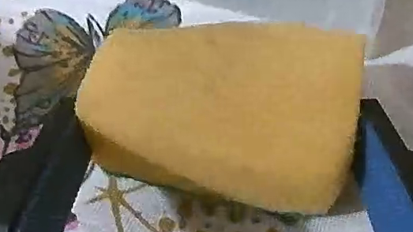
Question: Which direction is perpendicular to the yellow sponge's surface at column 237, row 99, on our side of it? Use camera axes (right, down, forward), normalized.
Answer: (-0.08, -0.38, -0.92)

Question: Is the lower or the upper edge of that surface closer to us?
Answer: Lower

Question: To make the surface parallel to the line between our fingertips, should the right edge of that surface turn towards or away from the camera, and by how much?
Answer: Turn it away from the camera by 4°

